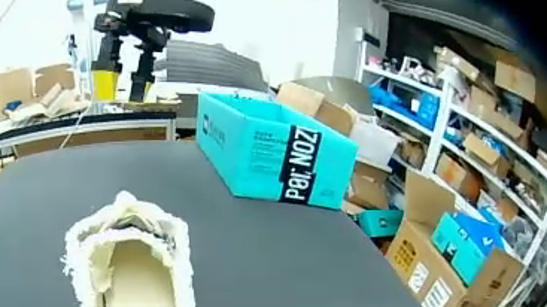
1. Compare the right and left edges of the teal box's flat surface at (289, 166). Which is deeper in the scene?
the right edge
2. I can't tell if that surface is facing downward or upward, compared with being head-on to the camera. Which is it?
downward
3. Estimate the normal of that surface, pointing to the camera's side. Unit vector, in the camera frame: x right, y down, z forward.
x=0.36, y=0.33, z=-0.87
